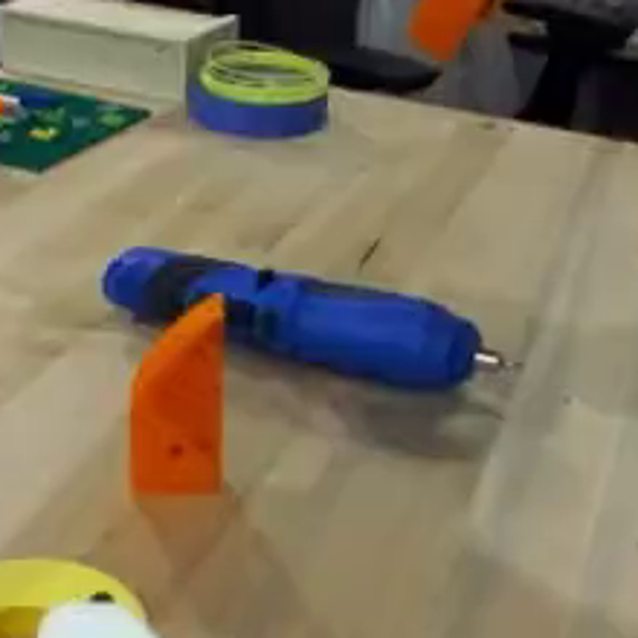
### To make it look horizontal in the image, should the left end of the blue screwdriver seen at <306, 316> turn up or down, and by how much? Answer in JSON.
{"turn": "down", "degrees": 15}

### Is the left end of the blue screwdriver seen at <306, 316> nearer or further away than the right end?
Further away

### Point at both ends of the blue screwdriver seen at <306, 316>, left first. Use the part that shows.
<107, 261> and <502, 369>

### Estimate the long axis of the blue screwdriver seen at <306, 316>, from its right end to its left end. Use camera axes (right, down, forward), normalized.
(-0.91, -0.25, 0.32)

